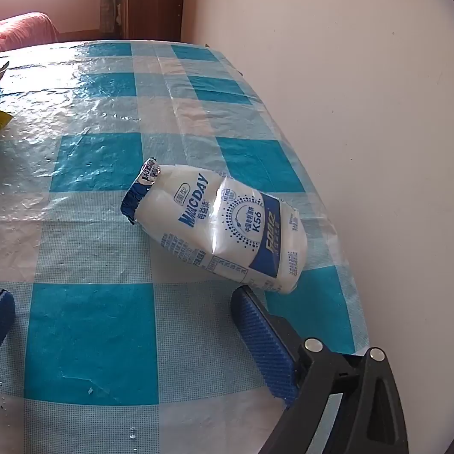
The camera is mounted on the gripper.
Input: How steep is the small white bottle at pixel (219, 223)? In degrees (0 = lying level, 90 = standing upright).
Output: 2°
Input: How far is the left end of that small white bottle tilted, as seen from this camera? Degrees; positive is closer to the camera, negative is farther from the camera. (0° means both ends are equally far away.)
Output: 5
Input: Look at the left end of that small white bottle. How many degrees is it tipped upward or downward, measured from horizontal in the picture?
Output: 25° up
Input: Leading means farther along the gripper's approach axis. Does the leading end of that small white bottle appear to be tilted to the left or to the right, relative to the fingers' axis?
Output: Left
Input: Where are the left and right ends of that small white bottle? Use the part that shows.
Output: (130, 183) and (306, 265)
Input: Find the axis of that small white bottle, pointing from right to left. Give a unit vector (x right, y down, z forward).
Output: x=-0.90, y=-0.41, z=-0.11
